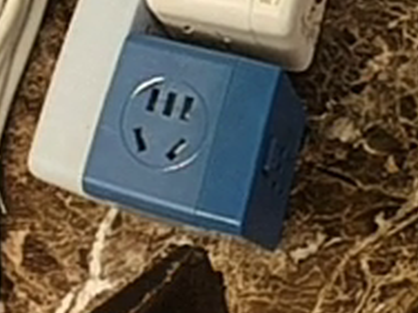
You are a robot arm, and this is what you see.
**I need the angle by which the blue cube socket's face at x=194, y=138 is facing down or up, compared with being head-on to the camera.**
Up by 16°

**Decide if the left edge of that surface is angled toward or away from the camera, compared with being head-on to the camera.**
Away

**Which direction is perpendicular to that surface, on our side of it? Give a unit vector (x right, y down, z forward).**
x=-0.28, y=-0.23, z=-0.93

